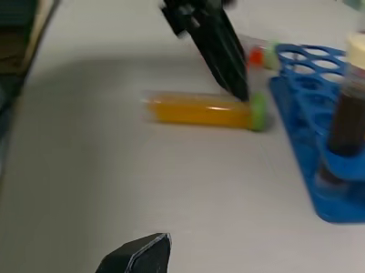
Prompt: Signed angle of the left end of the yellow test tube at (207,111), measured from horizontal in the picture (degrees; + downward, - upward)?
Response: -4

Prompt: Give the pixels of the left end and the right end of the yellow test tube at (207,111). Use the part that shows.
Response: (147,107) and (265,116)

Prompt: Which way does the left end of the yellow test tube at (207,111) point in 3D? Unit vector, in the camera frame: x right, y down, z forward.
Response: x=-1.00, y=-0.04, z=0.04

